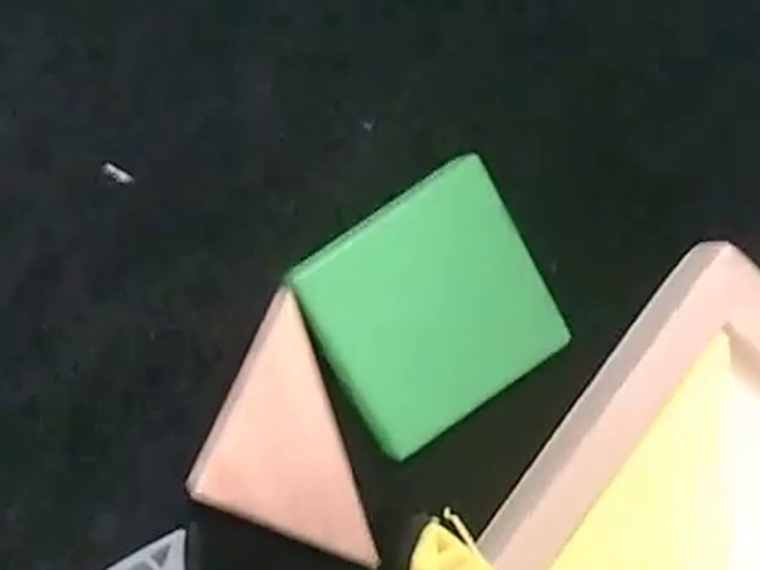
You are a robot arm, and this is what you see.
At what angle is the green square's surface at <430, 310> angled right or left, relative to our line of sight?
21° right

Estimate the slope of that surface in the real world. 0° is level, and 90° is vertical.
2°

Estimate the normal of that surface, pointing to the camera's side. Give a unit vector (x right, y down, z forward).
[0.31, 0.01, -0.95]

